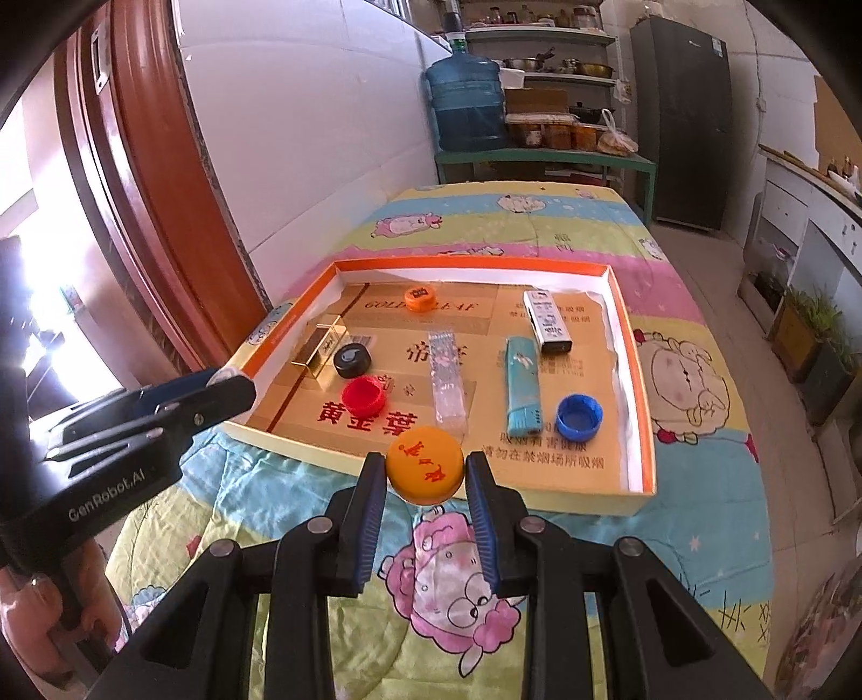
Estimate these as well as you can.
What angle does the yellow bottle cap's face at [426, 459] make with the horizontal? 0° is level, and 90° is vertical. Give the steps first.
Normal (right, down, forward): (-0.04, -0.62, -0.78)
Up: (-0.15, -0.74, -0.66)
Result: 12°.
